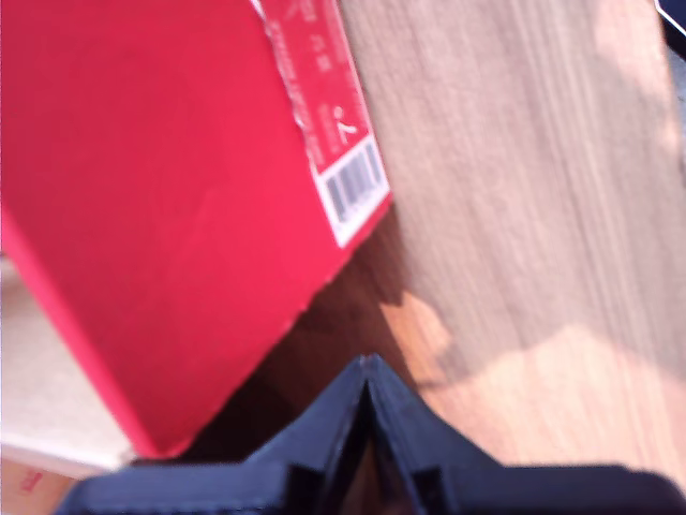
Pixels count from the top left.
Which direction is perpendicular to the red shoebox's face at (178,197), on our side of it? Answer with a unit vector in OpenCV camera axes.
(0.85, -0.04, -0.53)
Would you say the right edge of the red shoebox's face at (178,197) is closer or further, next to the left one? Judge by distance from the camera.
Further
